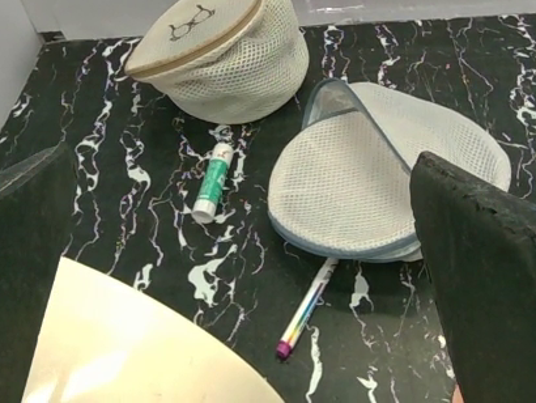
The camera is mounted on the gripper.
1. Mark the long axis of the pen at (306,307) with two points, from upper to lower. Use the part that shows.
(333,257) and (278,359)
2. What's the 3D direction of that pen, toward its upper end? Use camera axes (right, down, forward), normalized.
[0.49, -0.72, 0.49]
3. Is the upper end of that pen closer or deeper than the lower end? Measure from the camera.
Deeper.
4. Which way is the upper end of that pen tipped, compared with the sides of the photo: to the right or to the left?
Right.
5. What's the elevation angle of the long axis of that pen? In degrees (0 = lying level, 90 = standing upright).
0 deg.
